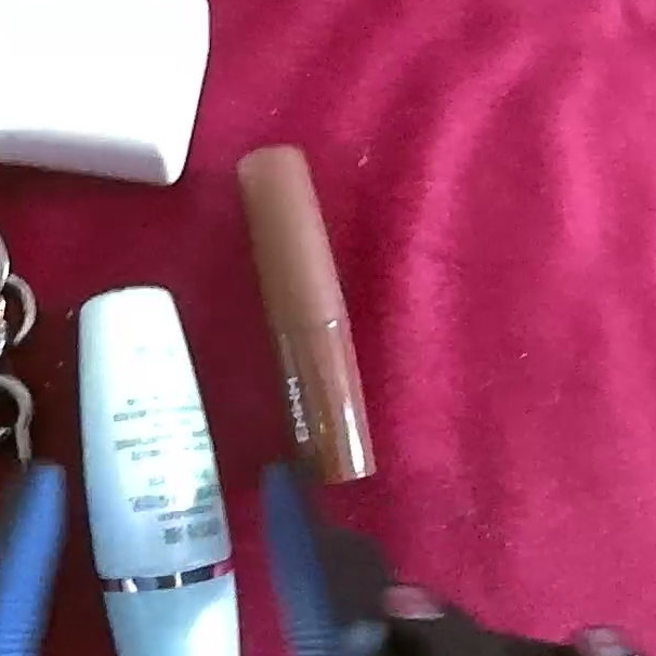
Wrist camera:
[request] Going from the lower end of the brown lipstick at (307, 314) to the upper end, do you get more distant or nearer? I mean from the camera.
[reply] More distant
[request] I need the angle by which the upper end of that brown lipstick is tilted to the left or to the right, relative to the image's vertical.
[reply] 12° left
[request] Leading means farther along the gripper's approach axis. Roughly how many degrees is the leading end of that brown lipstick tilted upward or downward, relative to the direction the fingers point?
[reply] 63° up
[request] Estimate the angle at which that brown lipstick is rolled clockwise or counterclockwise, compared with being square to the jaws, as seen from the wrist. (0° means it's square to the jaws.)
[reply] 11° CCW
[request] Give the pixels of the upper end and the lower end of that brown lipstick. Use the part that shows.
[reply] (267, 147) and (341, 483)
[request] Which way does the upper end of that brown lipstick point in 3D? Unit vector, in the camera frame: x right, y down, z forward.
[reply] (-0.22, -0.97, 0.13)
